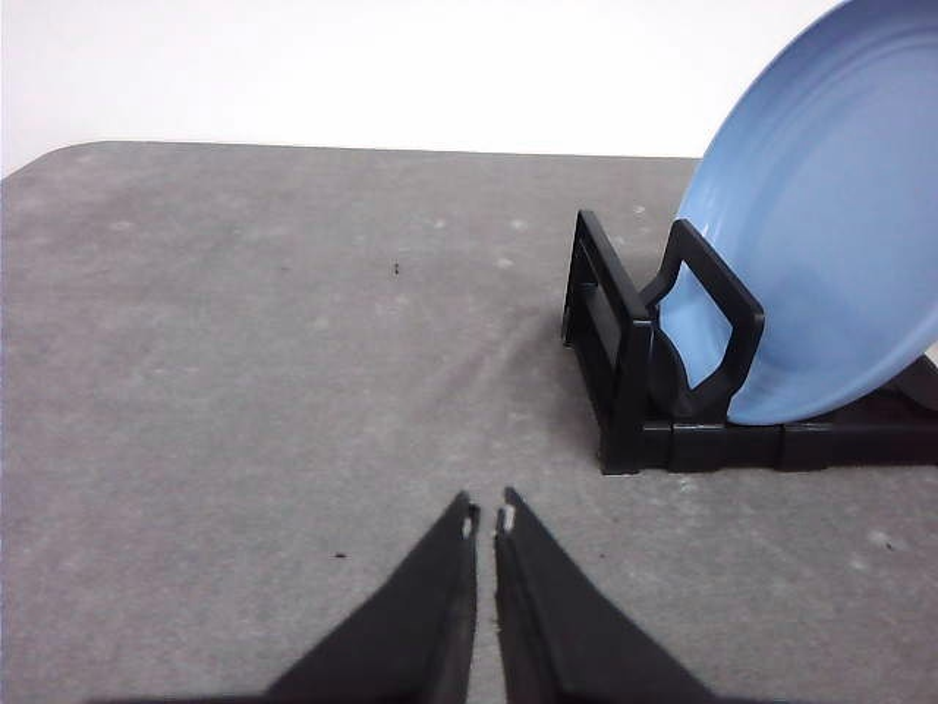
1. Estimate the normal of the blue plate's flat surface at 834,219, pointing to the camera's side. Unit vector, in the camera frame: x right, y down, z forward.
[-0.93, -0.28, -0.22]
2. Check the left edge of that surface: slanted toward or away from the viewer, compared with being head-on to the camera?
away
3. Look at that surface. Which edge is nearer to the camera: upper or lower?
the lower edge
